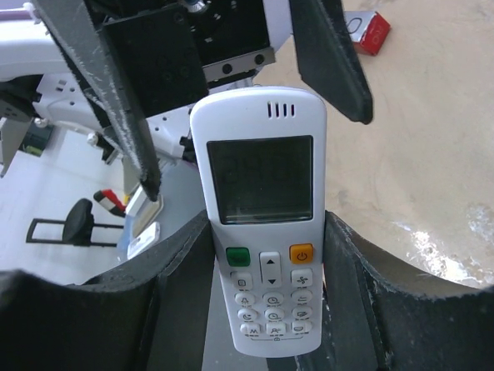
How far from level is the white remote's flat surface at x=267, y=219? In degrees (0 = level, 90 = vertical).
65 degrees
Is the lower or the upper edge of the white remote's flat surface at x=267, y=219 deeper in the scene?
Lower
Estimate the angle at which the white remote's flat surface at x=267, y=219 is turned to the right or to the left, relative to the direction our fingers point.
1 degree left
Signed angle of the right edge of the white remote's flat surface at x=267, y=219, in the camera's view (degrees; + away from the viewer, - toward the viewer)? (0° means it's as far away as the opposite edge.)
-2
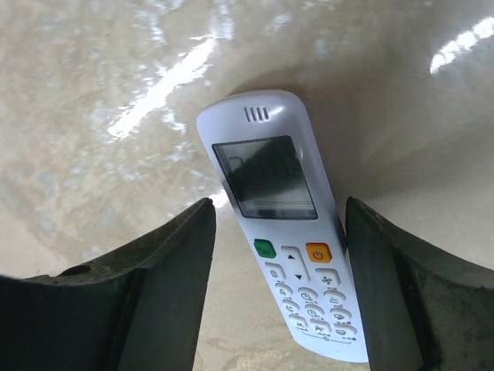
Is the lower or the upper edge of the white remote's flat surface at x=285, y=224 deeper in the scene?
Lower
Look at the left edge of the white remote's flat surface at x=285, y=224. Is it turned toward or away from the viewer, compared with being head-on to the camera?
Away
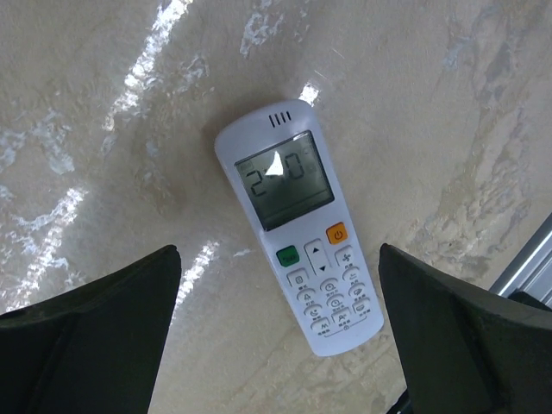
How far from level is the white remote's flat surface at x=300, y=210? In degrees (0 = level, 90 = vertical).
2 degrees
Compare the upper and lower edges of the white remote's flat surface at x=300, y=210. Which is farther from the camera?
Lower
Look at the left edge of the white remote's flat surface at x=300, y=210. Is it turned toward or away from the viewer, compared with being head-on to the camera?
Toward
